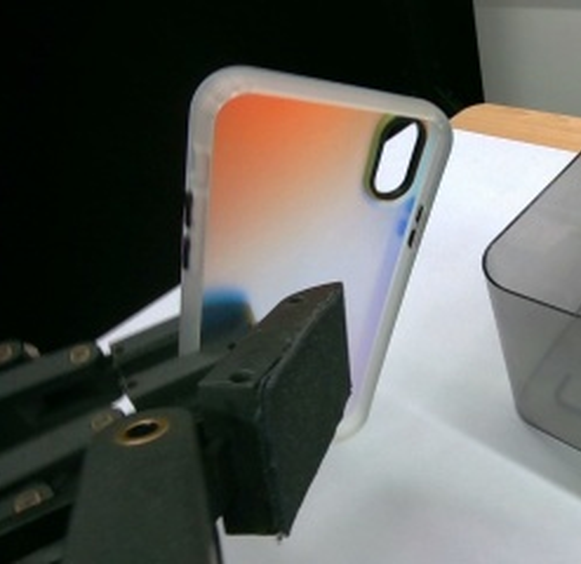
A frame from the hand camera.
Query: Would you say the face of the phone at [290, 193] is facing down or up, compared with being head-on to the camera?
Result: Down.
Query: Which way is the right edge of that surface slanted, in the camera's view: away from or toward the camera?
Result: Away from the camera.
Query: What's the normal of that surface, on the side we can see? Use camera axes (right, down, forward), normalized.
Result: x=0.38, y=0.50, z=-0.78
